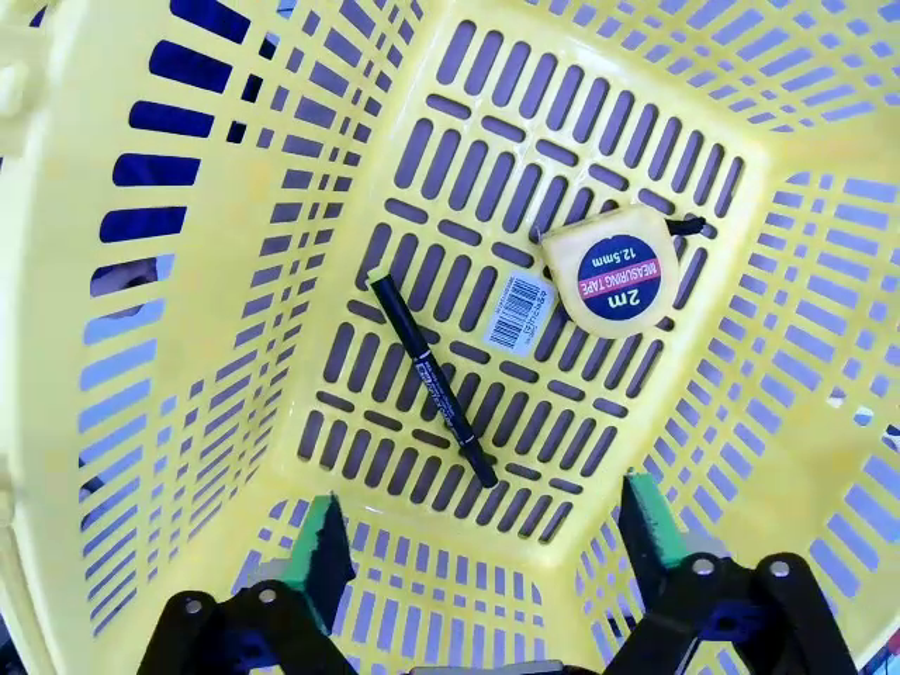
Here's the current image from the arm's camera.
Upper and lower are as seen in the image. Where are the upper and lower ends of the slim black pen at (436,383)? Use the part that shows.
(380,278) and (492,487)
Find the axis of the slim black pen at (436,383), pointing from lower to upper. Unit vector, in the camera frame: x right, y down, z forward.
[-0.44, -0.86, -0.25]
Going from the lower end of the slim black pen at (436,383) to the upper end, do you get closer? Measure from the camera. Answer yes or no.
Yes
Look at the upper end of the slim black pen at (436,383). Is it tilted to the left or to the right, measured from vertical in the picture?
To the left
